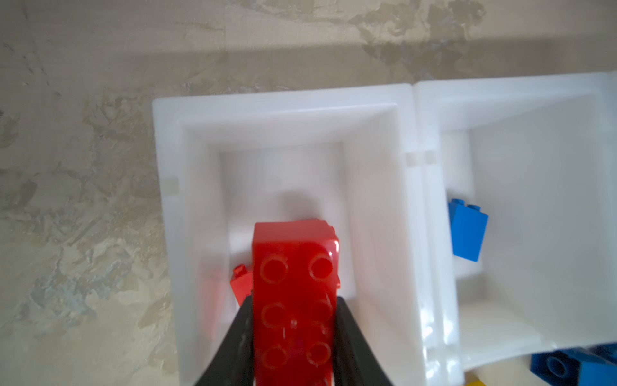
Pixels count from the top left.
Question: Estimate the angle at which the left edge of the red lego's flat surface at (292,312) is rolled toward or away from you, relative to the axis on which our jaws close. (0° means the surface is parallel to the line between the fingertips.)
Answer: 2° toward

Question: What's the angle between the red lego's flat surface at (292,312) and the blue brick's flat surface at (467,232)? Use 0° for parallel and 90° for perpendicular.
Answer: 6°

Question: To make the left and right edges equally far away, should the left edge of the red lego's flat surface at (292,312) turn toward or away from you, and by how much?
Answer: Turn it 2° away from me

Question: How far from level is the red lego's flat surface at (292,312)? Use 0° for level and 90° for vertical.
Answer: 7°

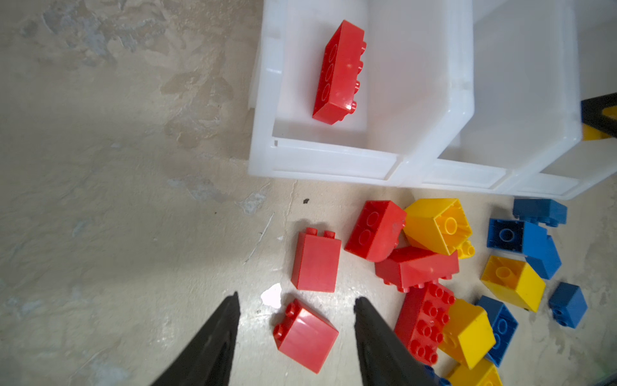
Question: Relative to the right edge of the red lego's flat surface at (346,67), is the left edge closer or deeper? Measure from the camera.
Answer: Closer

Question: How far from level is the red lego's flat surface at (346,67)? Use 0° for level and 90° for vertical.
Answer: 3°

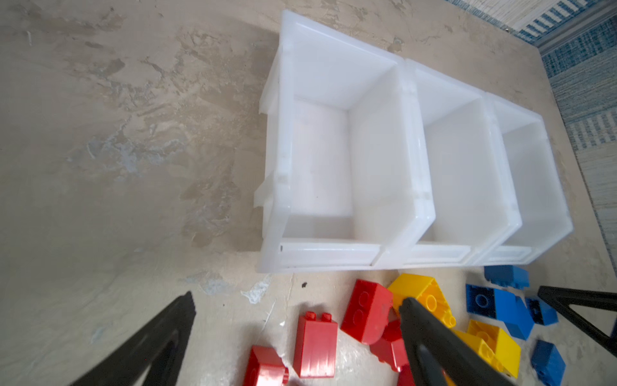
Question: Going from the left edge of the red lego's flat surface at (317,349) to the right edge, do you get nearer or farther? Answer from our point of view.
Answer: Farther

